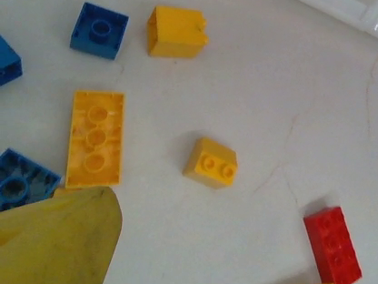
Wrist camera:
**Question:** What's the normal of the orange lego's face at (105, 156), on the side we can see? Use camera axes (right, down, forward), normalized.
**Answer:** (0.25, -0.21, -0.94)

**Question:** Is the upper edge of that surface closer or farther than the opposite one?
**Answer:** Farther

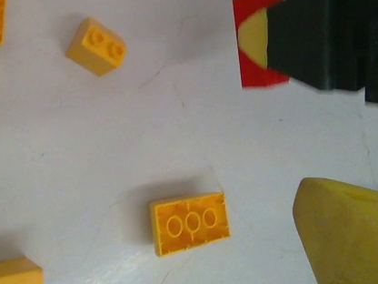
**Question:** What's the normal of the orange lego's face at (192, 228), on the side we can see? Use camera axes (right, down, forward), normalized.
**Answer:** (0.61, -0.09, -0.78)

